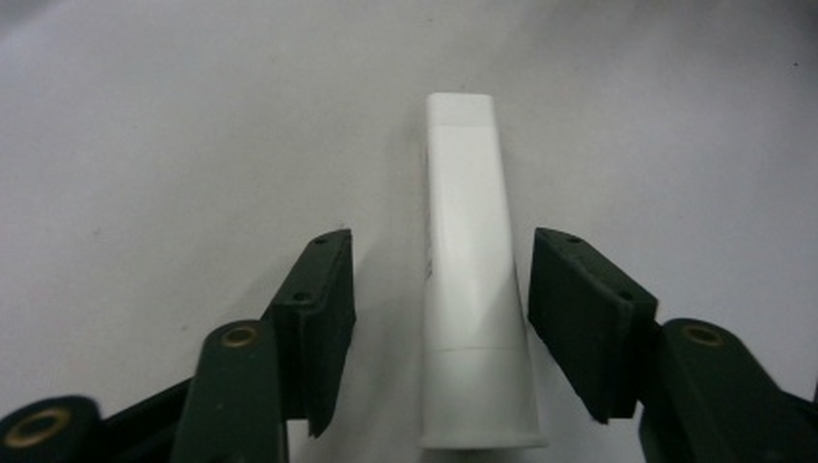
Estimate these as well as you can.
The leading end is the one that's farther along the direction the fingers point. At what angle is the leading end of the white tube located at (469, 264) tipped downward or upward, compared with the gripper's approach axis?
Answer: 45° upward
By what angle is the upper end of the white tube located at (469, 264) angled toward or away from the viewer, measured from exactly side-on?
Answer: 27° away from the viewer
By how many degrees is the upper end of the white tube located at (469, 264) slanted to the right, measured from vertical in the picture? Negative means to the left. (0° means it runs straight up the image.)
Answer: -4
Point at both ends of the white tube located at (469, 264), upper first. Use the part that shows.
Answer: (458, 92) and (481, 448)
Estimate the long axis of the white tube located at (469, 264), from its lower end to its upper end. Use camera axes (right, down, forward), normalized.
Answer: [0.01, -0.89, 0.46]
